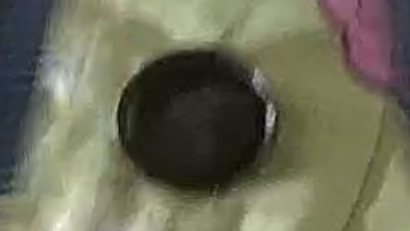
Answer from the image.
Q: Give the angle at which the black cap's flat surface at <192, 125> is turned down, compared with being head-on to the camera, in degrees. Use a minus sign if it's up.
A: -3
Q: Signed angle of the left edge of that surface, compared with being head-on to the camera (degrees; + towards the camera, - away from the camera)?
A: -14
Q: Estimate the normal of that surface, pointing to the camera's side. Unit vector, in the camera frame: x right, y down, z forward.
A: (-0.23, -0.06, -0.97)
